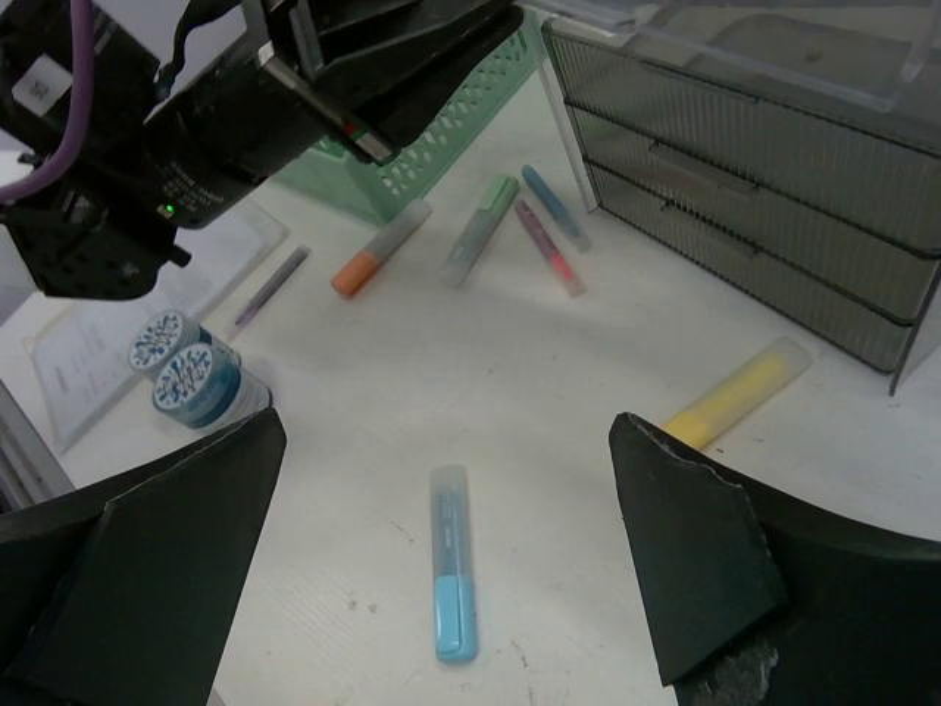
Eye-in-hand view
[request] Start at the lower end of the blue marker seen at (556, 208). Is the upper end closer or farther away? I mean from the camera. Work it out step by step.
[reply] Ends: upper (524, 166); lower (587, 249)
Axis, lower to upper (right, down, forward): [-0.39, -0.74, 0.54]
Result: Farther away
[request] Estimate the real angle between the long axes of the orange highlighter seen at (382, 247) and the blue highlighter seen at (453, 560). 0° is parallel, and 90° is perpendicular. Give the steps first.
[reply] Ends: left (337, 292); right (426, 203)
Axis, right to left (right, down, forward): [-0.64, 0.72, -0.27]
Other ends: upper (448, 466); lower (458, 662)
Other axis, lower to upper: [-0.07, -0.76, 0.64]
Result: 47°
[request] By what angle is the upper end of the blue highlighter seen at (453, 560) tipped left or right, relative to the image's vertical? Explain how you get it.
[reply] Ends: upper (448, 466); lower (458, 662)
Result: Left by 3°
